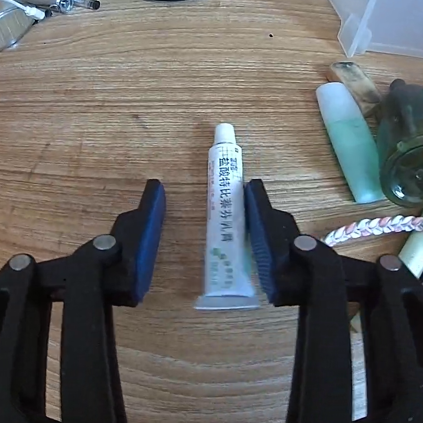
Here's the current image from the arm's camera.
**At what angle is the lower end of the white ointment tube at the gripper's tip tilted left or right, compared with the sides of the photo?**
3° right

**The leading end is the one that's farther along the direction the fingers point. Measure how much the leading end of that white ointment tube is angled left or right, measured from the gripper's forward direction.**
0°

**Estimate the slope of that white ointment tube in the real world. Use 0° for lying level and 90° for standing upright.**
7°

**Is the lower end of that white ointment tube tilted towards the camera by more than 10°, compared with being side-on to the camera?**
yes

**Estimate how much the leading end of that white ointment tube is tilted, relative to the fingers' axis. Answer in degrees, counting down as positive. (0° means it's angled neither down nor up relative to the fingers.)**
-31

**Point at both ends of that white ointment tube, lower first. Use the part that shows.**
column 229, row 310 and column 221, row 123

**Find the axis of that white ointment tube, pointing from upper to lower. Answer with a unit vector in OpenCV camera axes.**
[0.02, 0.90, -0.43]

